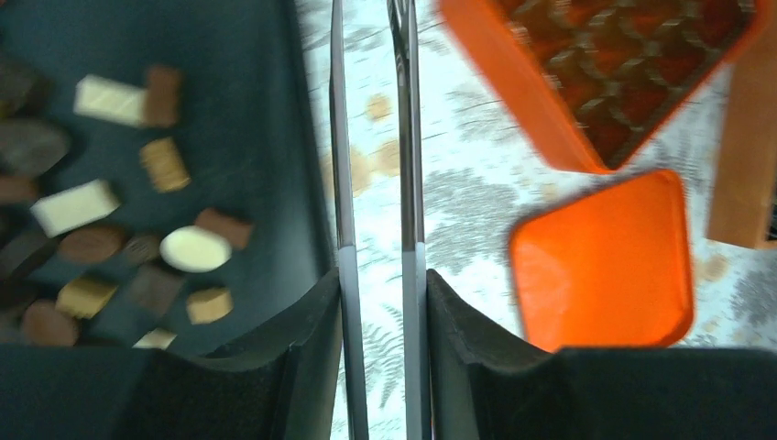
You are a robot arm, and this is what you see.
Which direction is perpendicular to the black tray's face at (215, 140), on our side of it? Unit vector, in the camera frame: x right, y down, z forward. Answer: x=0.24, y=0.19, z=-0.95
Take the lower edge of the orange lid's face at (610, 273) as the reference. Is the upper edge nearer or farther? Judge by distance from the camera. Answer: Nearer.
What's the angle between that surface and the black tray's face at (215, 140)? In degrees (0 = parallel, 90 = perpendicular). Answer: 1°.
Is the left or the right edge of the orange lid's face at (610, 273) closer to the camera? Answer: The left edge.
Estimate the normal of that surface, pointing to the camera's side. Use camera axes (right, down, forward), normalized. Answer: x=0.26, y=0.18, z=-0.95
